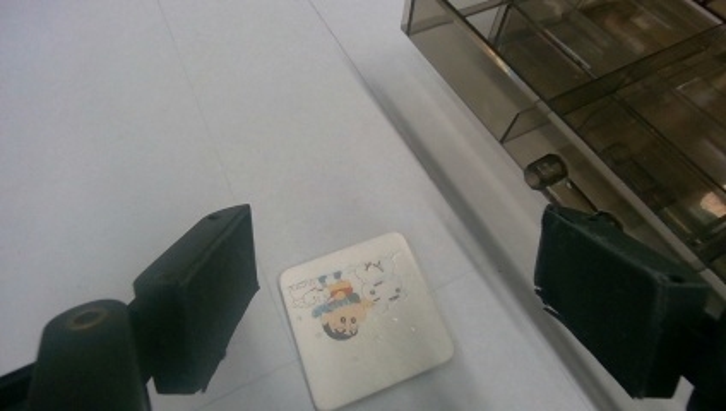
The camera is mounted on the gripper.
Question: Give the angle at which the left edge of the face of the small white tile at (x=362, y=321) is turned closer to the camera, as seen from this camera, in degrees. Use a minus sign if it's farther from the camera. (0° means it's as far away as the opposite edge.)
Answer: 1

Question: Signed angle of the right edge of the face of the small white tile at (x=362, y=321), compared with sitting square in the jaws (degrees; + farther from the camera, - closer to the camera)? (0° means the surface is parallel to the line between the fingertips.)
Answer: 0

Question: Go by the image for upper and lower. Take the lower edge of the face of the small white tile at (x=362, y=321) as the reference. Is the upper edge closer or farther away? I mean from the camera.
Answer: Farther away.

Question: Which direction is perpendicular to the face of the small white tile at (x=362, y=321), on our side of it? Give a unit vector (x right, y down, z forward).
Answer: [0.01, -0.44, -0.90]

